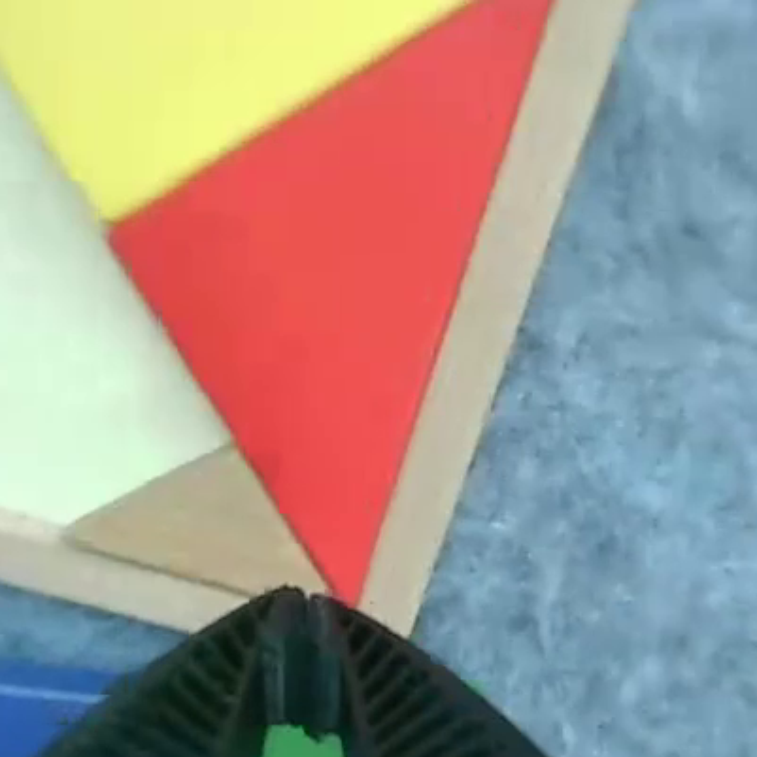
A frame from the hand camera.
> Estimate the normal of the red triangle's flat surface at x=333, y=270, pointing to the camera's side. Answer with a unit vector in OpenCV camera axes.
[-0.03, 0.30, -0.95]
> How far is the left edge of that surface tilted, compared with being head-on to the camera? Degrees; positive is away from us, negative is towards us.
5
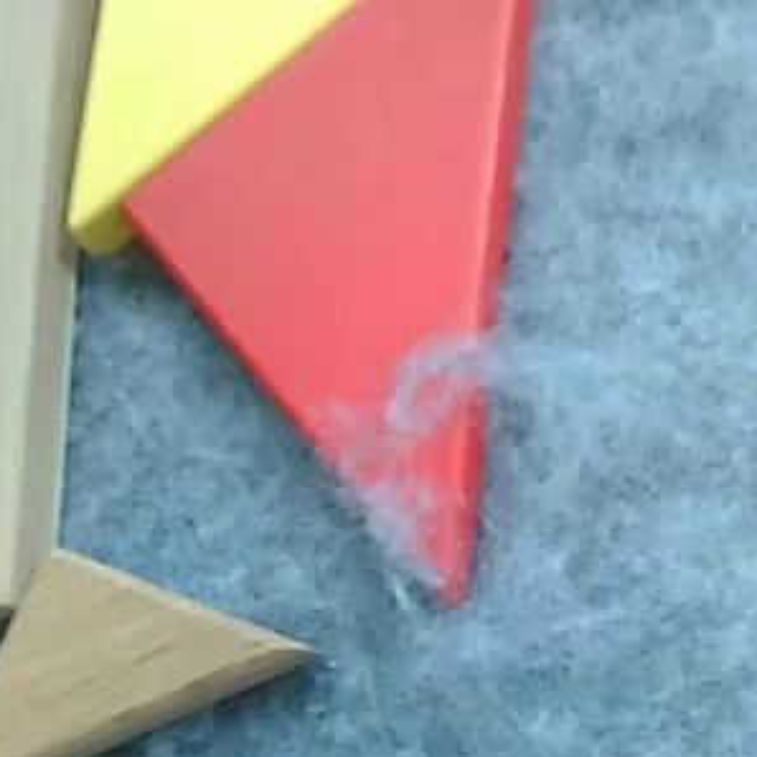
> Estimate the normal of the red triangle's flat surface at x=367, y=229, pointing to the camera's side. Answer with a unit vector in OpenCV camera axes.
[-0.29, -0.34, -0.89]
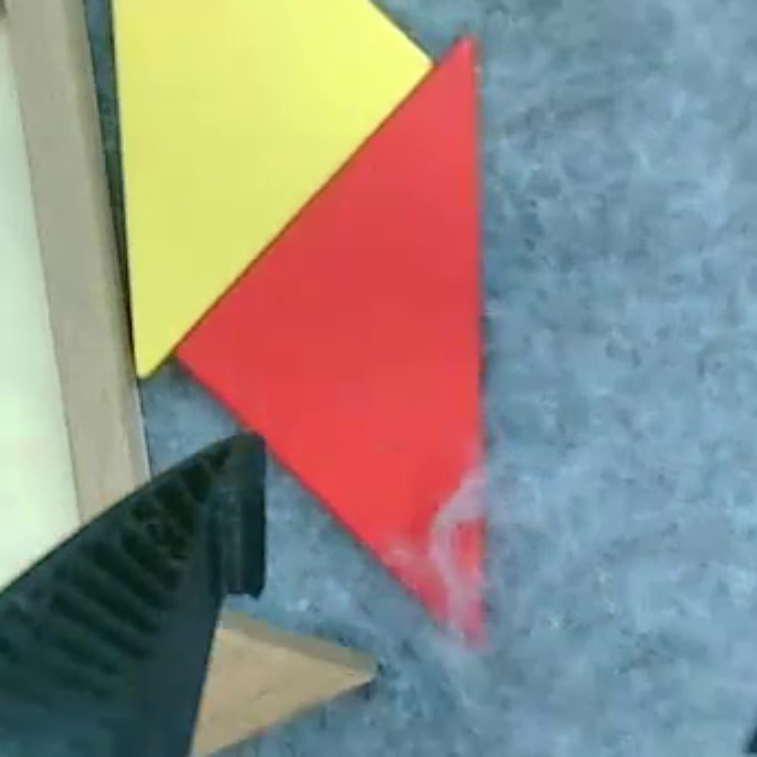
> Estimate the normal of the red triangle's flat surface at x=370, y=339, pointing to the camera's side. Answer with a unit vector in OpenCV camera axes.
[-0.07, 0.21, -0.98]
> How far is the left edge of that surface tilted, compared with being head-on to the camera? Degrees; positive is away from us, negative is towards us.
5
